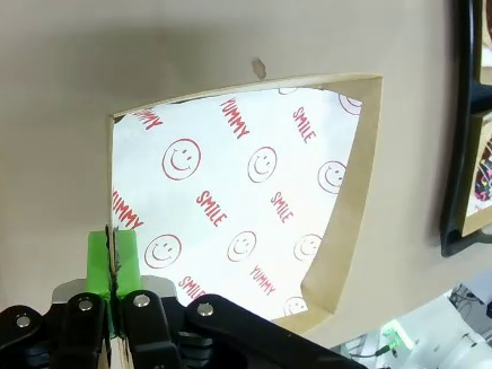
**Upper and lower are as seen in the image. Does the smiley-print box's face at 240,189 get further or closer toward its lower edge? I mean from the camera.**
further

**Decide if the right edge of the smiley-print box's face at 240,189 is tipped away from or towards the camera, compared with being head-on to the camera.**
away

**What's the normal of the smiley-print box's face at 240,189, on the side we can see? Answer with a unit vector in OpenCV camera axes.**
x=0.50, y=0.39, z=-0.77

